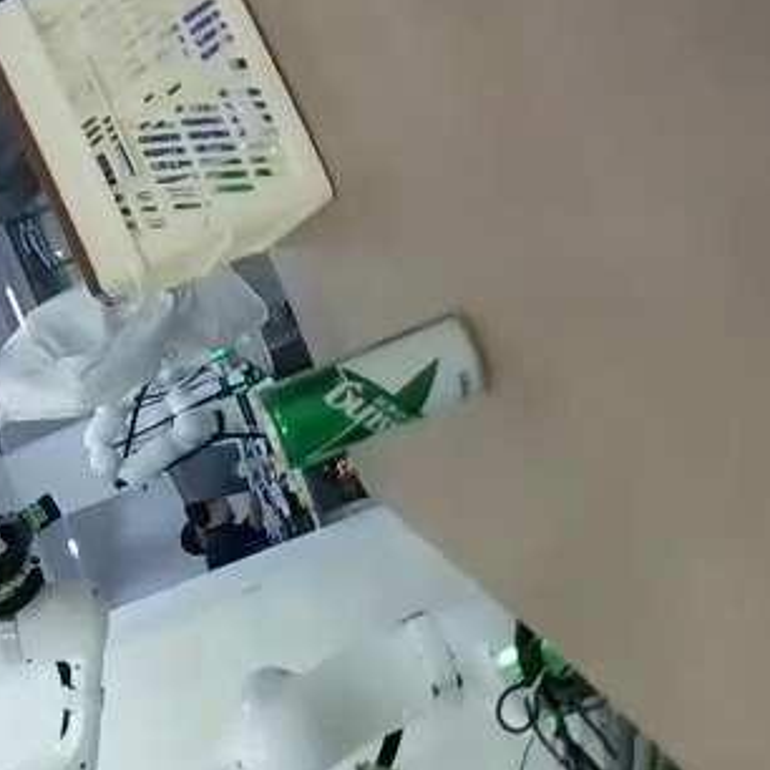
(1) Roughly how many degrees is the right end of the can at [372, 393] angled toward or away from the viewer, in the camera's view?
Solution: 6 degrees away
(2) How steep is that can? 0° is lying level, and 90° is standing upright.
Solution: 84 degrees
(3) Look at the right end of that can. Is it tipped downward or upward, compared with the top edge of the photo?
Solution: up
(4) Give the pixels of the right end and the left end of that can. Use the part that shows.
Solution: [478, 345] and [267, 442]
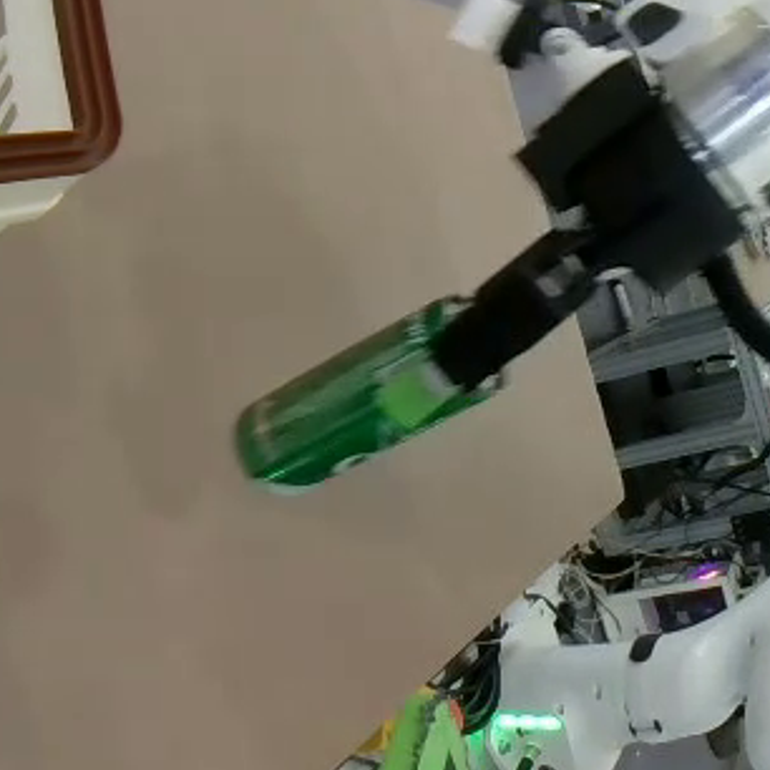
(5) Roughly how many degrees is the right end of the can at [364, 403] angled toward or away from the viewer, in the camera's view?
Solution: 37 degrees toward
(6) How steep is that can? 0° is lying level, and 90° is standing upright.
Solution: 81 degrees
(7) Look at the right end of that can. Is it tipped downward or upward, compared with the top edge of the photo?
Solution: up
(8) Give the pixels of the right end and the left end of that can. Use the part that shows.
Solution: [487, 343] and [242, 466]
